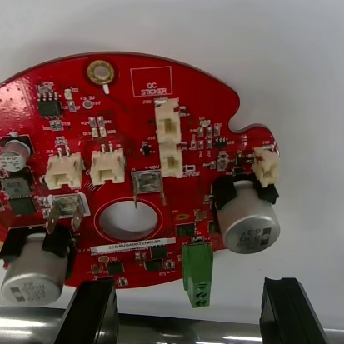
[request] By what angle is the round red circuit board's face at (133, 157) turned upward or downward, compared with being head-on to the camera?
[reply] 39 degrees downward
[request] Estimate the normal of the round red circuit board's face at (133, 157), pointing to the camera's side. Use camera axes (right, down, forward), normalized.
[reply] x=0.04, y=0.66, z=-0.75
